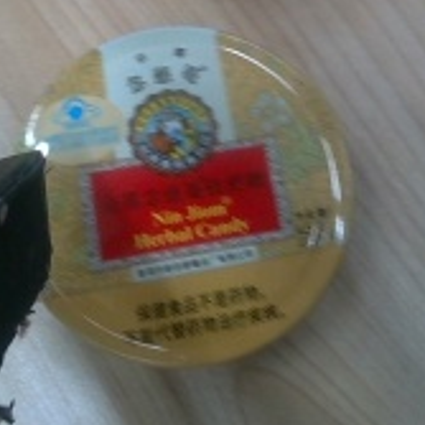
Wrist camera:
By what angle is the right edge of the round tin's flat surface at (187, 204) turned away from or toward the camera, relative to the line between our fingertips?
2 degrees away
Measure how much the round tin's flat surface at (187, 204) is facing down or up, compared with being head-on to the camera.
6 degrees up
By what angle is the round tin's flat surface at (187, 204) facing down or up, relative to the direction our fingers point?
29 degrees up
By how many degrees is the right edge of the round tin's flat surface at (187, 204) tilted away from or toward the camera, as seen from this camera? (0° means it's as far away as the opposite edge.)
0 degrees
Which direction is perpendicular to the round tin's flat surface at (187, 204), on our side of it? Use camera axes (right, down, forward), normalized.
[0.04, -0.10, -0.99]
